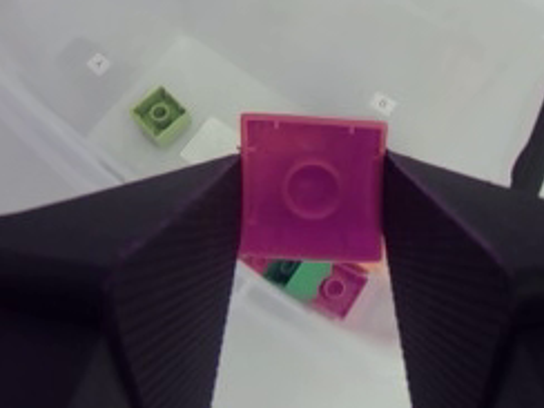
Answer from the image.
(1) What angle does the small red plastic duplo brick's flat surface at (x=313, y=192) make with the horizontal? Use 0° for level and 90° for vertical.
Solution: 34°
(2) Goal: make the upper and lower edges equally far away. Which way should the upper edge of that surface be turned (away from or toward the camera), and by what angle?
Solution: turn it 14° away from the camera
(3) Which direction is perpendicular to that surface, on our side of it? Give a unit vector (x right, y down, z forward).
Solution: x=-0.15, y=0.27, z=-0.95
